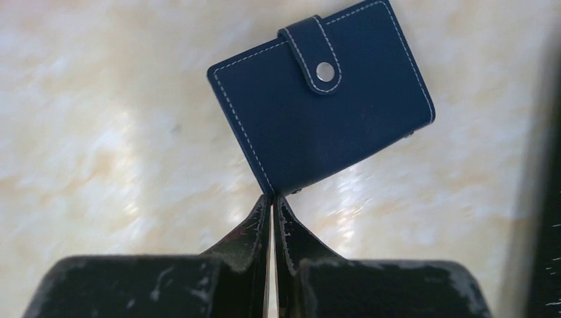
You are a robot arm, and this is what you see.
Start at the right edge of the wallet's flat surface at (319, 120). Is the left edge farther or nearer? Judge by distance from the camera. nearer
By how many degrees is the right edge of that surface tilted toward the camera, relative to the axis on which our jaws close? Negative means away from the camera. -10
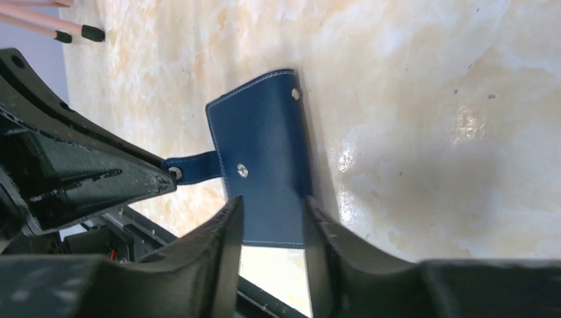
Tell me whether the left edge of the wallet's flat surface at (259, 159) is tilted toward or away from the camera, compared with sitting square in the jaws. away from the camera
